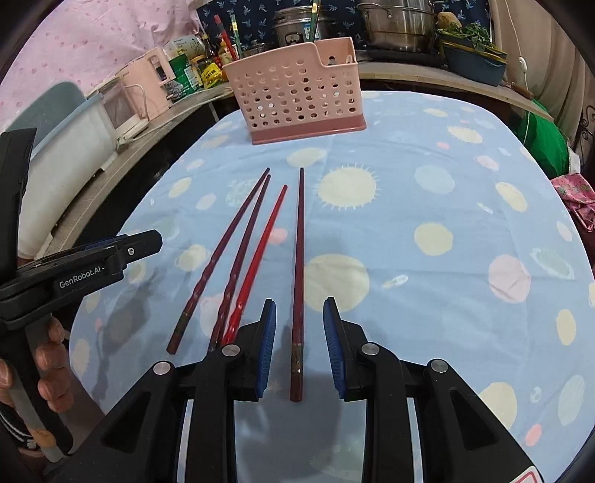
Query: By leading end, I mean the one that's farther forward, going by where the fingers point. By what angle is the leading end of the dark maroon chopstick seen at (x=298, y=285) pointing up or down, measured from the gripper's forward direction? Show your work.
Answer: Ends: upper (x=301, y=168); lower (x=296, y=401)
Axis, lower to upper (right, down, forward): x=0.03, y=-0.79, z=0.62
Fingers: x=0.01, y=-0.22, z=0.98
Result: up by 39 degrees
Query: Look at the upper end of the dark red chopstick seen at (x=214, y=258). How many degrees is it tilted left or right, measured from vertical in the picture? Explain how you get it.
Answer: Ends: upper (x=269, y=168); lower (x=169, y=353)
Result: right by 28 degrees
